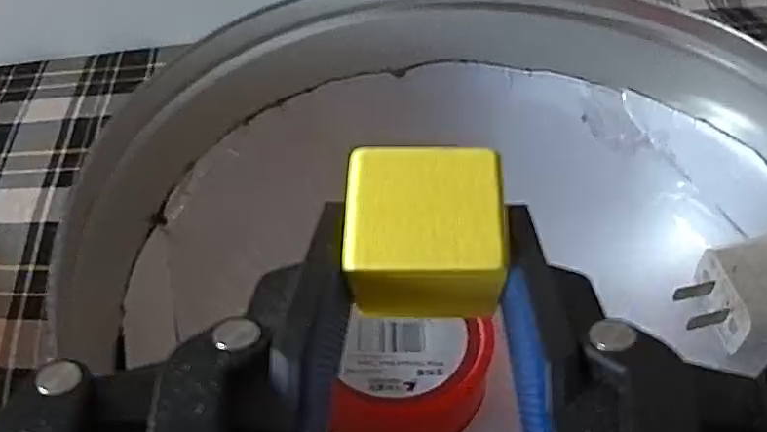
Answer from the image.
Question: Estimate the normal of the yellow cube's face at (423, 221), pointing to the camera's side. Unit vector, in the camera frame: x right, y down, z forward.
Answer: x=-0.08, y=-0.38, z=-0.92

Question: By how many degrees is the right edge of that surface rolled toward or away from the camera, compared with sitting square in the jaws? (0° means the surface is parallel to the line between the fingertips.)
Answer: toward the camera by 2 degrees

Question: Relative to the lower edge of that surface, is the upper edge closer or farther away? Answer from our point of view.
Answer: farther away

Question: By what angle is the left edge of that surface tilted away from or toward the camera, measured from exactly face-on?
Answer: away from the camera by 1 degree

